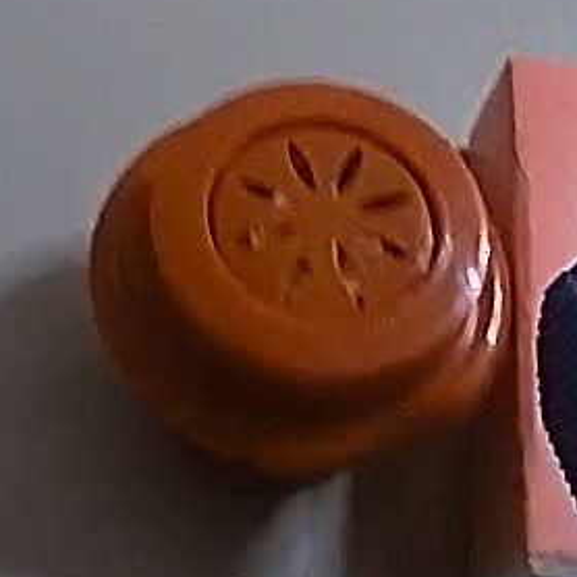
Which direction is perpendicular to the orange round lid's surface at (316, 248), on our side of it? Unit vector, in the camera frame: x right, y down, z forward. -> (0.17, -0.39, -0.90)
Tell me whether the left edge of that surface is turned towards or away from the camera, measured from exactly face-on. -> towards
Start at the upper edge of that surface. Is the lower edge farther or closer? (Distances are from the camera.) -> closer
